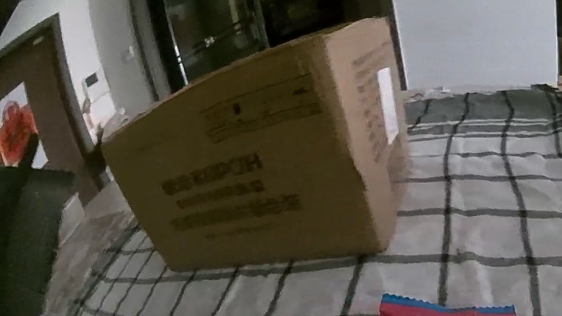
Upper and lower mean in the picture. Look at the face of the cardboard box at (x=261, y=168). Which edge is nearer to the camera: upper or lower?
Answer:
the upper edge
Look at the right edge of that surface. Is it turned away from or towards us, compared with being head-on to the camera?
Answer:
towards us
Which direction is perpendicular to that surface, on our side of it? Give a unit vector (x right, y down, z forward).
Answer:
[-0.40, 0.47, -0.78]
